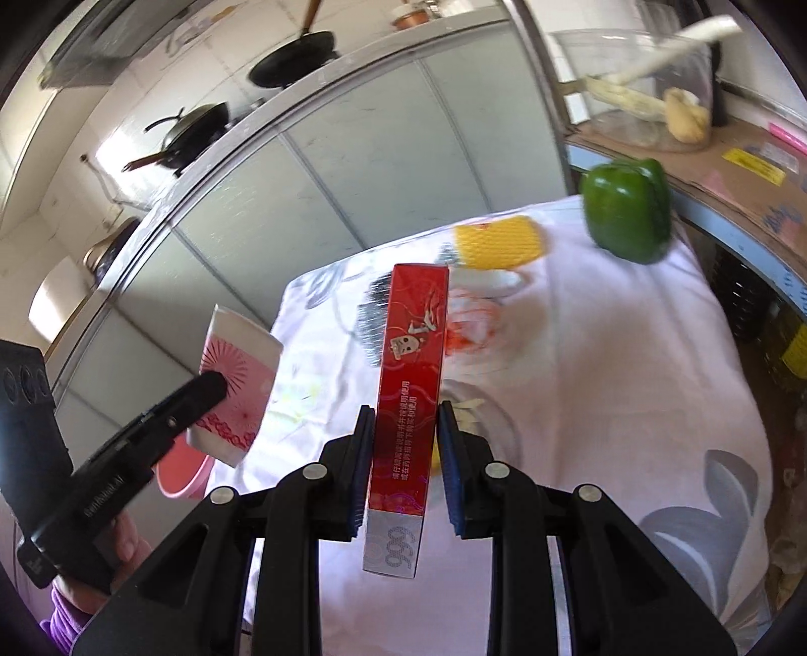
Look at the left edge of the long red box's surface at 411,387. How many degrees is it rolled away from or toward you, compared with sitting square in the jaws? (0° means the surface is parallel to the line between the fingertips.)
Away by 1°

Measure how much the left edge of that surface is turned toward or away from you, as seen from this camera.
0°

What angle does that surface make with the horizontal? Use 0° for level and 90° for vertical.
38°

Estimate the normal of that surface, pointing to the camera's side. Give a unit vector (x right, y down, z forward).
(-0.02, -0.22, -0.98)

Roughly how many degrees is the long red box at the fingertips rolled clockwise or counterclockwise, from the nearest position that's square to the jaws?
CW by 6°

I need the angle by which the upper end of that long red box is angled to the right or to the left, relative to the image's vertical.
Right by 6°

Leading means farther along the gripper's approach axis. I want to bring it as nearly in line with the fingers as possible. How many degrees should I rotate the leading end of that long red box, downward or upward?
Turn it down by 63°

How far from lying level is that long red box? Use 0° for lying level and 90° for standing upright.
22°

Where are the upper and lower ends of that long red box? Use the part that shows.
420,263 and 389,577

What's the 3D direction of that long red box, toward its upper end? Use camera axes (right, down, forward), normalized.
(0.10, -0.97, 0.23)

